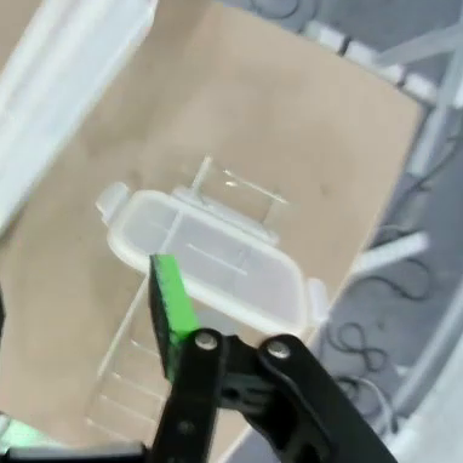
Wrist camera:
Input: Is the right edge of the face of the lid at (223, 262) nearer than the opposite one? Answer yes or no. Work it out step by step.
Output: Normal (right, down, forward): [0.46, -0.81, -0.37]
Result: no
